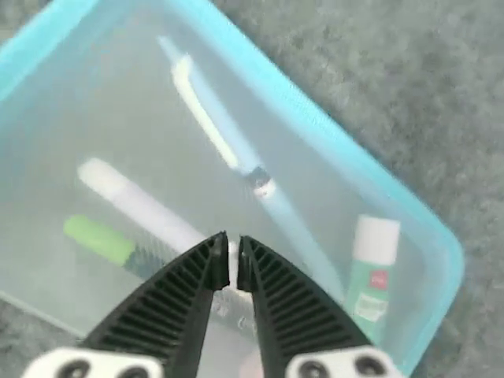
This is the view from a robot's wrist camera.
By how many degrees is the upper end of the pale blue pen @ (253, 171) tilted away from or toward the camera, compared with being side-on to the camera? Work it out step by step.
Ends: upper (157, 37); lower (344, 299)
Axis, lower to upper (right, down, forward): x=-0.58, y=-0.81, z=-0.09
Result: Toward by 4 deg
